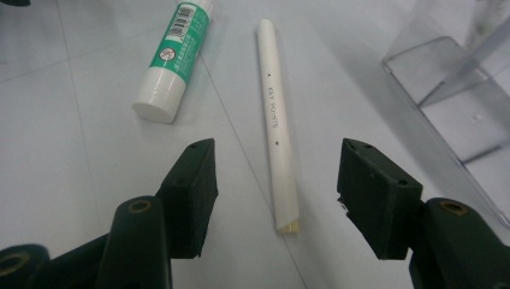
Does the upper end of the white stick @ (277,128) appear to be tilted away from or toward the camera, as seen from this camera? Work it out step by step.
Ends: upper (264,19); lower (289,232)
Axis, lower to upper (right, down, forward): [-0.07, -0.92, 0.39]
Result: Away.
